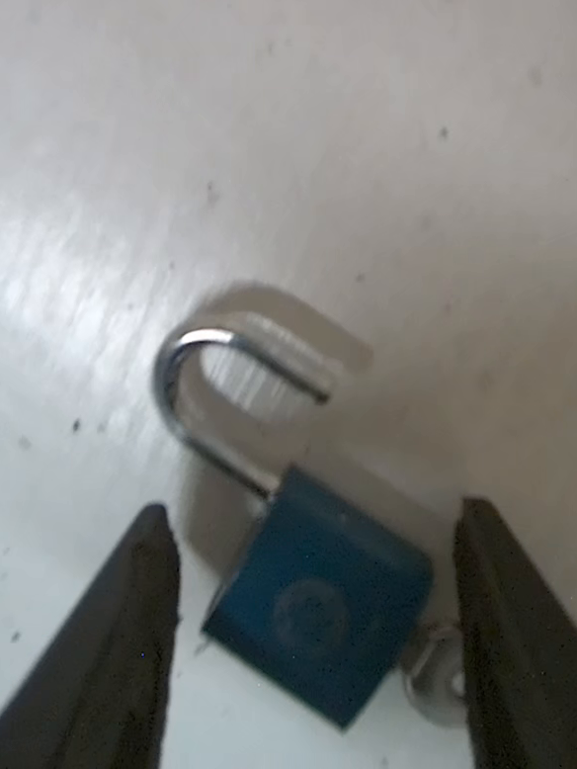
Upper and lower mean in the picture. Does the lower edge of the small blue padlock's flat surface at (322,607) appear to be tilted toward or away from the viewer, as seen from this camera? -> Away from the viewer.
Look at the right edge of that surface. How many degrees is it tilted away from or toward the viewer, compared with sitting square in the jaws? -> Toward the viewer by 5°.
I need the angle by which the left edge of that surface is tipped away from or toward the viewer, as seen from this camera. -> Away from the viewer by 5°.
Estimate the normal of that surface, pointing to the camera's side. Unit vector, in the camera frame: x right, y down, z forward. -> [-0.12, 0.32, -0.94]
